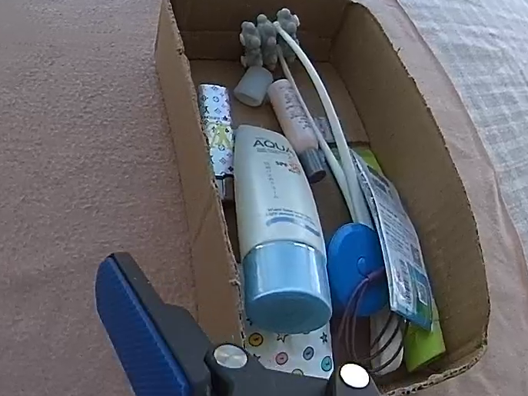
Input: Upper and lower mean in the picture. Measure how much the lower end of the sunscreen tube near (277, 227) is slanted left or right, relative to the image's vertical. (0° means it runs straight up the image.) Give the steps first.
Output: Ends: lower (291, 336); upper (253, 120)
Result: 10 deg right.
